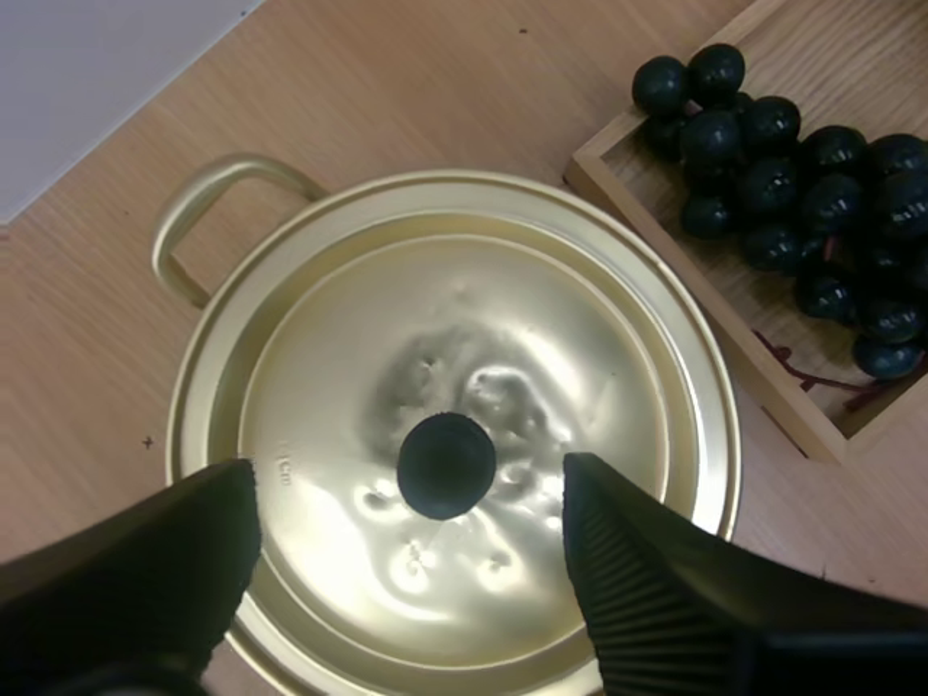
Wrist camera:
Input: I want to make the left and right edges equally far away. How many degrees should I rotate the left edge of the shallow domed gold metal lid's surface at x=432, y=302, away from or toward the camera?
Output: turn it 5° toward the camera
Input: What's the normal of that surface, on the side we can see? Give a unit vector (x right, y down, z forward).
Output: (-0.04, -0.01, -1.00)
